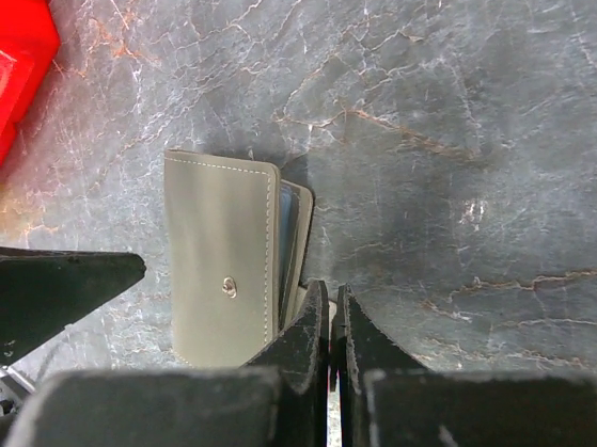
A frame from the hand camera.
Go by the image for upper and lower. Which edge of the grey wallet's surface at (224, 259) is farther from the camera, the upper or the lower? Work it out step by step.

Normal (right, down, forward): [-0.66, 0.20, -0.73]
Result: lower

